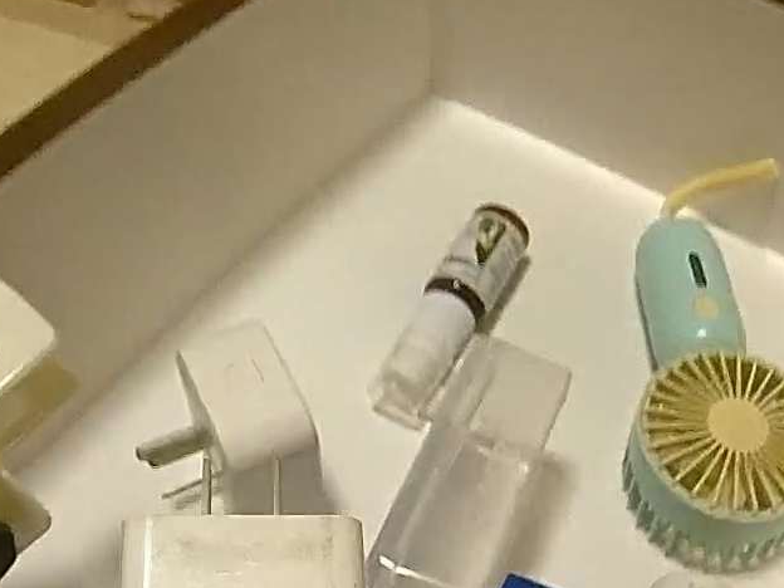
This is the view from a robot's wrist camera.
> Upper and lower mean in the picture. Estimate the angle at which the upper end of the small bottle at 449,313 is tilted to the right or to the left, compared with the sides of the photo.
to the right by 31 degrees
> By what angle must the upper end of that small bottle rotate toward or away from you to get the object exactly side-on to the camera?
turn it toward me by 27 degrees
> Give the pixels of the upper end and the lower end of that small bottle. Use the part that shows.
511,210 and 385,416
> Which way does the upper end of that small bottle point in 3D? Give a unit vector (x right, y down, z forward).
[0.49, -0.76, 0.43]
